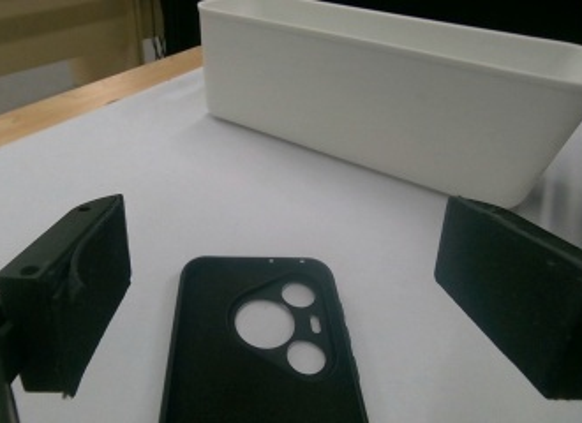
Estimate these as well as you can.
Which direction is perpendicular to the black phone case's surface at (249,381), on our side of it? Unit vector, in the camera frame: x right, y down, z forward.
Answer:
(0.13, -0.76, -0.64)
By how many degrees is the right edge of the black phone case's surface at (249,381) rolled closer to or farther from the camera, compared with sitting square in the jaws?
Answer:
farther from the camera by 3°
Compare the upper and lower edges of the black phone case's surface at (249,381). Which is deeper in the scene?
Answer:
the upper edge
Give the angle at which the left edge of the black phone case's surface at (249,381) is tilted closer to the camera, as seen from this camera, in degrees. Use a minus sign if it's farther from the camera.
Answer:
4
